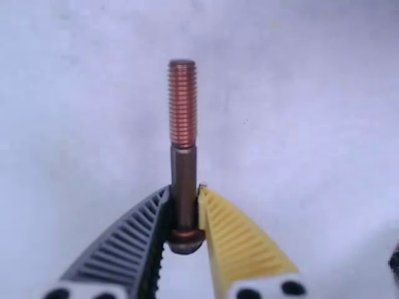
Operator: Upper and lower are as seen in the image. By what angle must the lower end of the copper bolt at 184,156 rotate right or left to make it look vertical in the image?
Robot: turn it 2° left
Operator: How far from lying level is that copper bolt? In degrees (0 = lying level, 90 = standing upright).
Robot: 8°
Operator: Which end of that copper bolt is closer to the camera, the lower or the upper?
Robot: upper
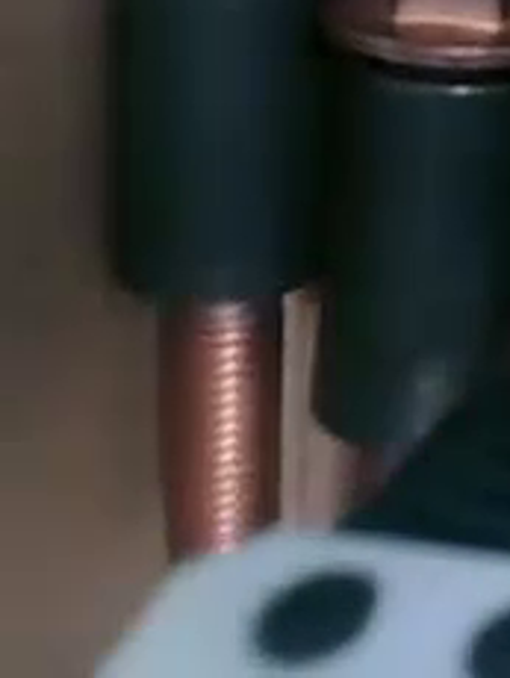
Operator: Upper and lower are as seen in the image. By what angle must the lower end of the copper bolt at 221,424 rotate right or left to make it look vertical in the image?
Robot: turn it 1° right
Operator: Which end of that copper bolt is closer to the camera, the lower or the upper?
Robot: upper
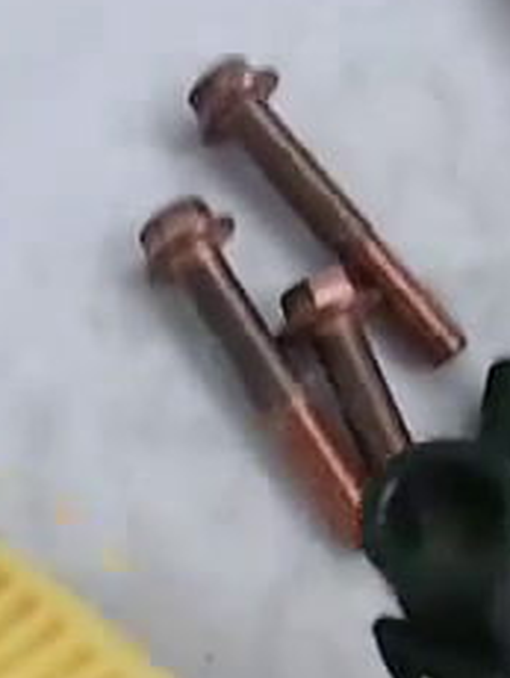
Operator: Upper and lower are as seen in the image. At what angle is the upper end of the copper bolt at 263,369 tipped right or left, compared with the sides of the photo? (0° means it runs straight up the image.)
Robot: 31° left
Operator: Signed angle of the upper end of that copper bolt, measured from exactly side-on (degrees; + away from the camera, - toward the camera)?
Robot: 20
